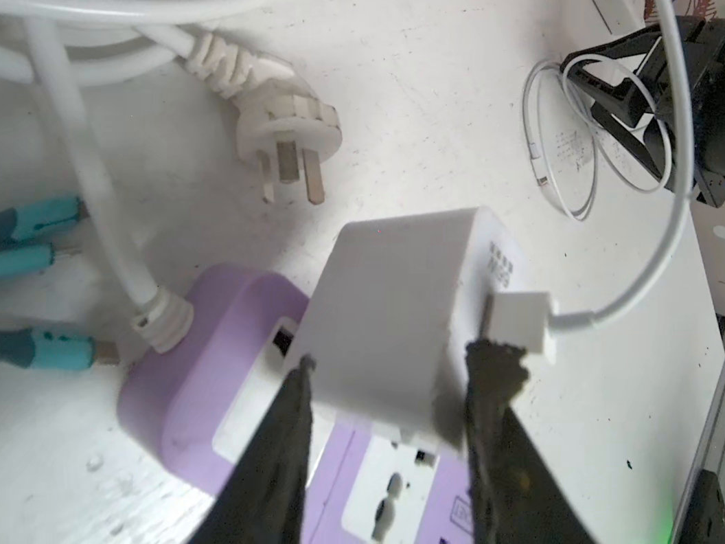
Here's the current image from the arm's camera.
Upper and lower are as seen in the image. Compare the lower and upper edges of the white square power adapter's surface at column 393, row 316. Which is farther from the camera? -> upper
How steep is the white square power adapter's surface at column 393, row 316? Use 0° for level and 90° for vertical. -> 84 deg
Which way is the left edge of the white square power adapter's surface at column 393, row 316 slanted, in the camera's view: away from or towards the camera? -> away
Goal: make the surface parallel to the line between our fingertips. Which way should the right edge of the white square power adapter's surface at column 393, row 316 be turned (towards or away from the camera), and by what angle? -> turn it 33 deg away from the camera
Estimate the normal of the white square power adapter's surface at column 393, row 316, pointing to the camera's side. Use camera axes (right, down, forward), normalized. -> (-0.57, -0.51, -0.65)
